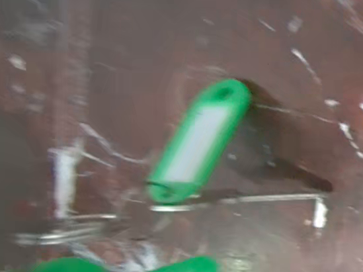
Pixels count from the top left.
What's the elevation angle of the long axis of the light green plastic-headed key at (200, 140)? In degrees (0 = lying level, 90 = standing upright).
41°
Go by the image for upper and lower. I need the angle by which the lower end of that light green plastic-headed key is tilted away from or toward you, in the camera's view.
Toward by 23°
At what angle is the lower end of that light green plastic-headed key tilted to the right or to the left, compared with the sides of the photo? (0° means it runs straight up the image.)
Left by 29°
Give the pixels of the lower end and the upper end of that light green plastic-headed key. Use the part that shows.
(163, 205) and (234, 78)
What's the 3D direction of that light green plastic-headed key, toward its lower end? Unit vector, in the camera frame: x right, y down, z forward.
x=-0.43, y=0.82, z=-0.39
